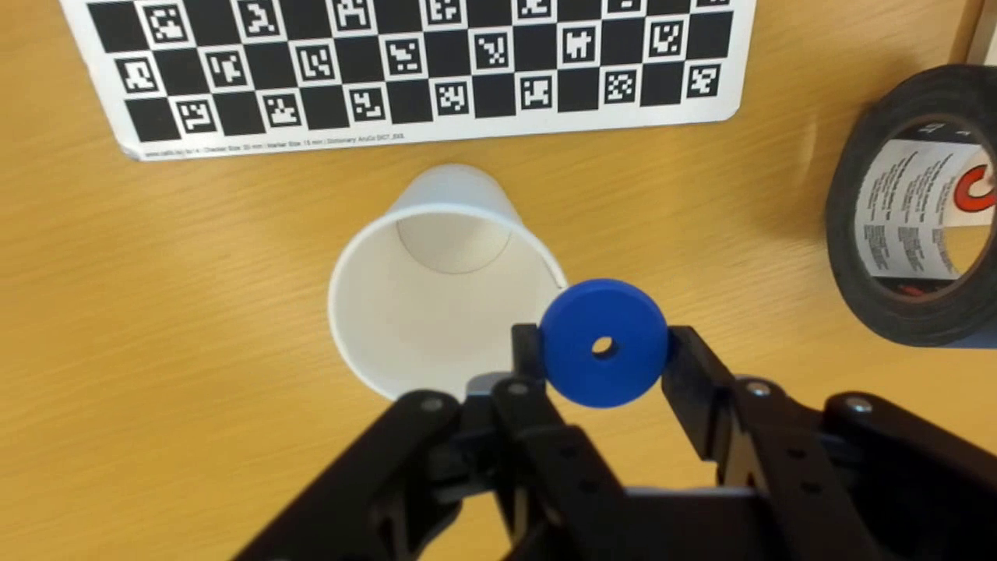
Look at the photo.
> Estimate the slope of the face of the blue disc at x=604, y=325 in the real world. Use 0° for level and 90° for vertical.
15 degrees
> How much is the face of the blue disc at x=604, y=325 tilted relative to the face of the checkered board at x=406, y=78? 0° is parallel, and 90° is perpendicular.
19 degrees
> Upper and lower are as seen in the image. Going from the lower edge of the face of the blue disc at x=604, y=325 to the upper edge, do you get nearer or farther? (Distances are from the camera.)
Nearer
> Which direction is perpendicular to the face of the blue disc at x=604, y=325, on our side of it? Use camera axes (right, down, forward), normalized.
(-0.02, 0.21, -0.98)
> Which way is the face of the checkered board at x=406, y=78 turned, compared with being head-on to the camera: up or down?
Down
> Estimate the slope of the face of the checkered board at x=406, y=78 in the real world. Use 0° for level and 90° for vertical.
3 degrees
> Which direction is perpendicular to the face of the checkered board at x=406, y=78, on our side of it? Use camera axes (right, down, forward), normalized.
(0.05, 0.51, -0.86)
